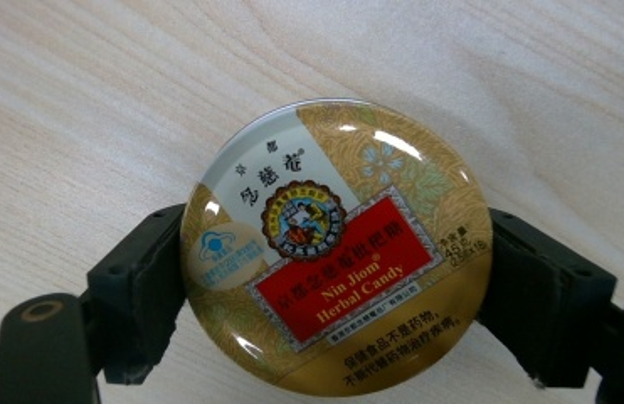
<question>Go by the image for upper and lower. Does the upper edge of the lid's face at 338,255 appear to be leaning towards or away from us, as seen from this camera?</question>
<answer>towards us</answer>
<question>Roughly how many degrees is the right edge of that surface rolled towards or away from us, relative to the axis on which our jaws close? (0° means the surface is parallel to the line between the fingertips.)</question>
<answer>2° towards us</answer>
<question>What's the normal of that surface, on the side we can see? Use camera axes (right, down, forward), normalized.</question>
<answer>[0.02, 0.20, -0.98]</answer>
